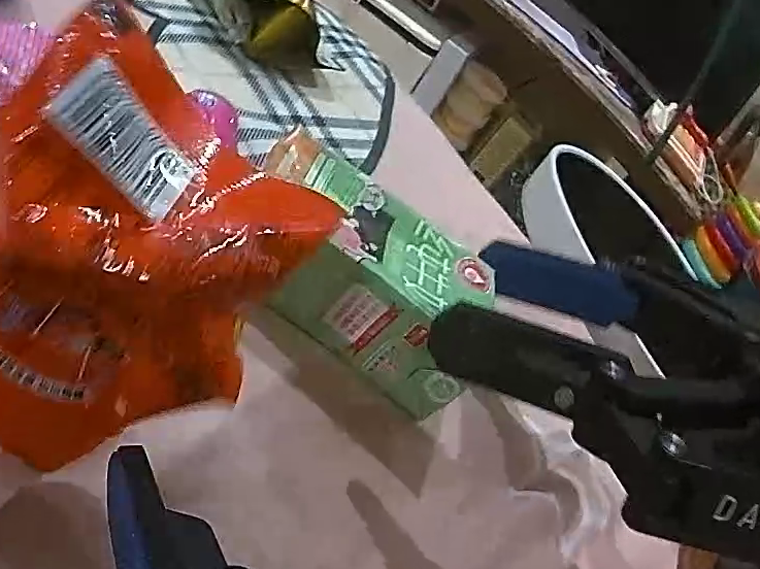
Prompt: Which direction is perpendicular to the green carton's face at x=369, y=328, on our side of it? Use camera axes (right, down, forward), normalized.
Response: (-0.14, 0.54, -0.83)

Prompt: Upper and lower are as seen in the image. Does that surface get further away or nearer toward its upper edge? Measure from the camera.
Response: Nearer

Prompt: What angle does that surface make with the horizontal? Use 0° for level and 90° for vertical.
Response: 86 degrees

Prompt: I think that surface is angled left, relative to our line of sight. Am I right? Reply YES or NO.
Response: YES

